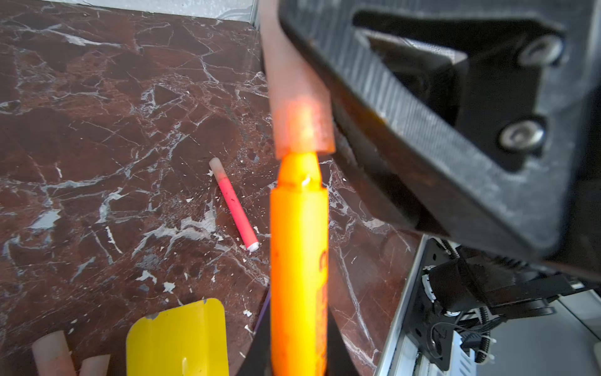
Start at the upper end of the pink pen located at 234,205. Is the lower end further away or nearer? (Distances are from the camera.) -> nearer
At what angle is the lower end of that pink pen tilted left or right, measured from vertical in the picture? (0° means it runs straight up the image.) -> right by 25°
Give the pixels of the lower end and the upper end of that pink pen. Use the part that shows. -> 254,250 and 212,158
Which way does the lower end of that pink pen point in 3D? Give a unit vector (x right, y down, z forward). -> x=0.51, y=0.79, z=-0.34
